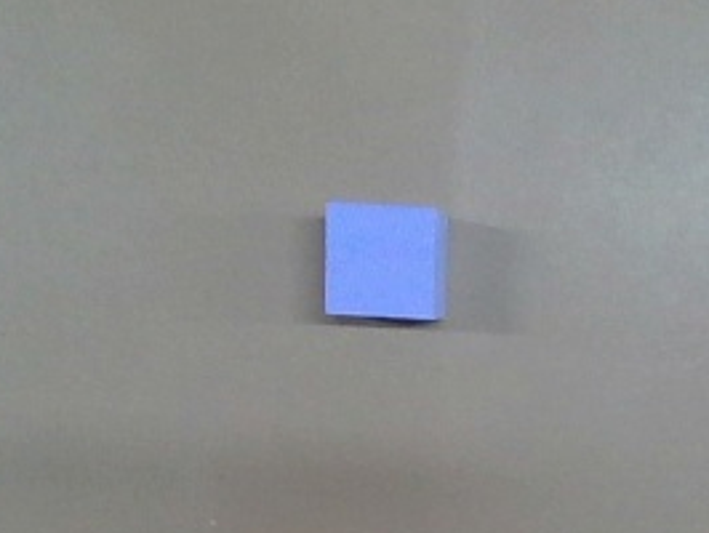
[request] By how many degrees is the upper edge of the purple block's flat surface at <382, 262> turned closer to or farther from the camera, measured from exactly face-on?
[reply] 1 deg farther from the camera
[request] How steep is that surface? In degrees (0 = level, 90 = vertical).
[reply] 1 deg
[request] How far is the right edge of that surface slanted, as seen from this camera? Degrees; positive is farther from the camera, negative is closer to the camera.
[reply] -11
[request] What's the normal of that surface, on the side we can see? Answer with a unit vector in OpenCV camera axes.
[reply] (-0.22, -0.02, -0.98)
